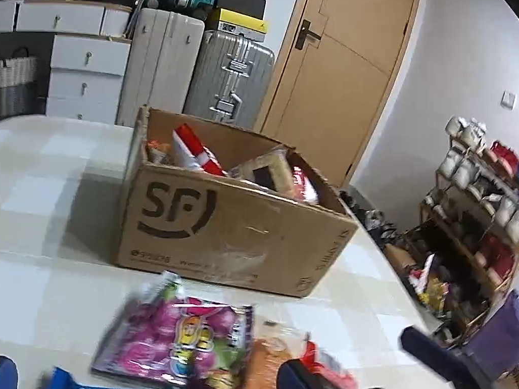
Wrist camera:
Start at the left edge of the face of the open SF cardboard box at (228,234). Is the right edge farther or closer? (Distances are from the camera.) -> farther
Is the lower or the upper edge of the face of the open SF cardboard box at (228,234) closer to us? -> the upper edge
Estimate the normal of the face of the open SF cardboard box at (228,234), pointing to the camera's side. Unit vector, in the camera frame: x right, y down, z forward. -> (0.25, 0.51, -0.82)
